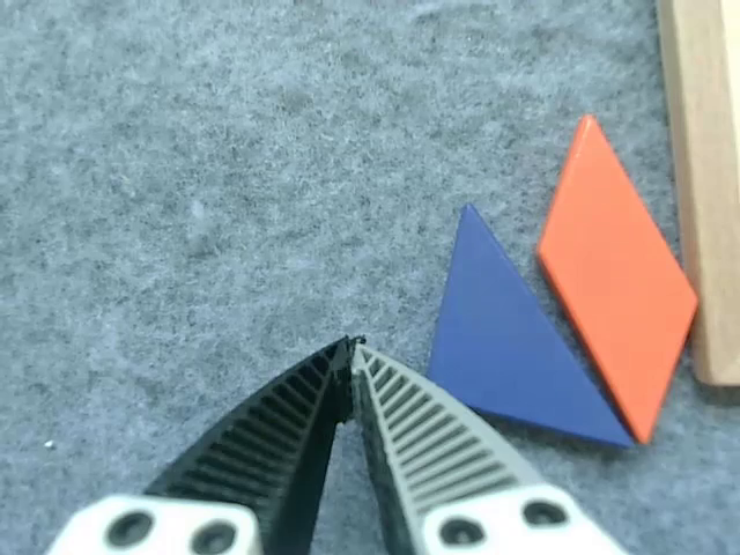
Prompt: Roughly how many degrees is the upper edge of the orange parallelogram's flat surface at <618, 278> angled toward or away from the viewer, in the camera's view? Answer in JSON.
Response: {"direction": "away", "degrees": 3}

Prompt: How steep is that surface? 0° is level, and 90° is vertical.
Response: 0°.

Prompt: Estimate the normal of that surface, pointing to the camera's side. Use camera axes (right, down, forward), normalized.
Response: (-0.15, -0.06, -0.99)

